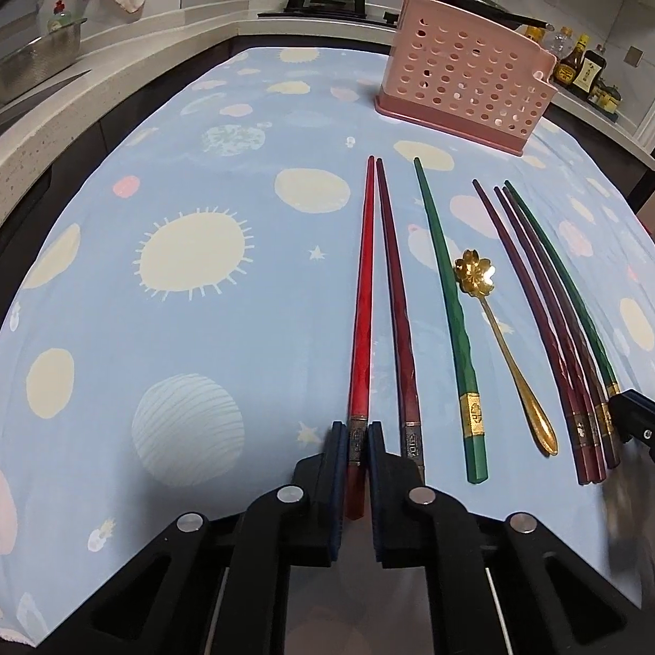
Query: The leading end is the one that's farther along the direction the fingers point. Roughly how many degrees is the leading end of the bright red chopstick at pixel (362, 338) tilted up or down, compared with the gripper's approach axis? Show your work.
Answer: Ends: upper (371, 156); lower (352, 520)
Axis, lower to upper (right, down, forward): x=0.10, y=-0.84, z=0.53
Fingers: x=0.07, y=-0.21, z=0.97
Result: 46 degrees up
